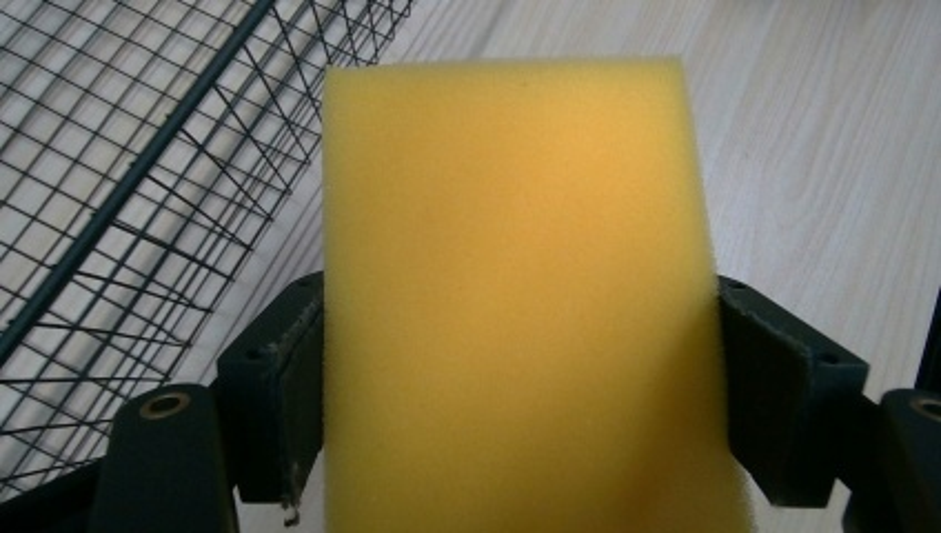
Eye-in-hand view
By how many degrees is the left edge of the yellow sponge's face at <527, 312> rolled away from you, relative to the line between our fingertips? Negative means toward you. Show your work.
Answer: Normal (right, down, forward): [0.04, -0.13, -0.99]
Line between the fingertips: [1.00, 0.00, 0.00]
Result: -2
